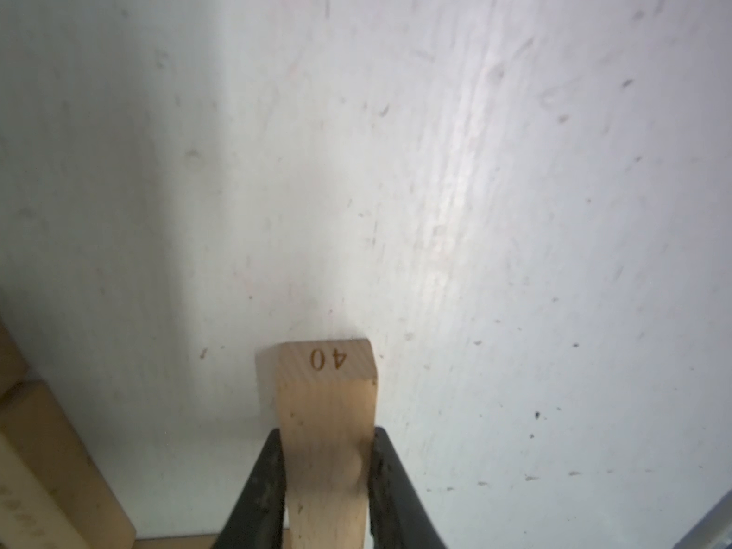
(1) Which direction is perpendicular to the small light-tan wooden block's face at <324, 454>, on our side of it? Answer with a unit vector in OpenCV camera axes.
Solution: (0.10, 0.43, -0.90)
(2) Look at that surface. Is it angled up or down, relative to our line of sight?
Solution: Down
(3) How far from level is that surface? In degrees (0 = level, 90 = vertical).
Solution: 4 degrees
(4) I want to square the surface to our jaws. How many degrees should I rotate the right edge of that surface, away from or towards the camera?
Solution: 0 degrees
